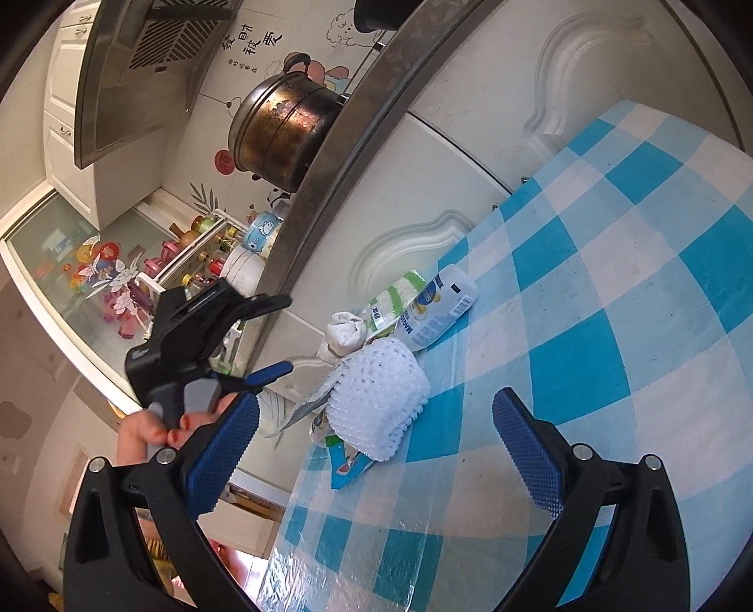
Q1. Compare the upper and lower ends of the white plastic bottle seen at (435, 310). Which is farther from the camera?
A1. the lower end

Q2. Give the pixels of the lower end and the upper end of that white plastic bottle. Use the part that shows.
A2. (402, 345) and (468, 275)

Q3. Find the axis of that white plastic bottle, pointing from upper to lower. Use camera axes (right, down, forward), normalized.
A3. (-0.56, 0.69, 0.46)

